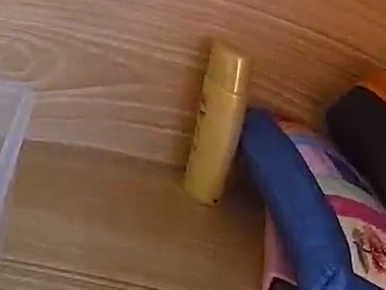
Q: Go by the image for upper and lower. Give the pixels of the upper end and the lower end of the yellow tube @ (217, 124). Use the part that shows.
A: (230, 46) and (199, 203)
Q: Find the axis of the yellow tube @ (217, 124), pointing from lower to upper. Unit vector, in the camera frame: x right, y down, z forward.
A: [0.24, -0.92, -0.32]
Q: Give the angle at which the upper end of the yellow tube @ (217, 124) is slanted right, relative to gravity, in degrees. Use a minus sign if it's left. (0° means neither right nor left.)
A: -1
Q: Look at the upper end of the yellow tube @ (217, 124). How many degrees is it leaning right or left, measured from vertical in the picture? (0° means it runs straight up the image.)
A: Right by 11 degrees
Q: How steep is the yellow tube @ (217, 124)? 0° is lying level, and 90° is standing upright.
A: 89 degrees
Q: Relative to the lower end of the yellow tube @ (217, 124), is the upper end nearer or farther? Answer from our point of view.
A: Nearer
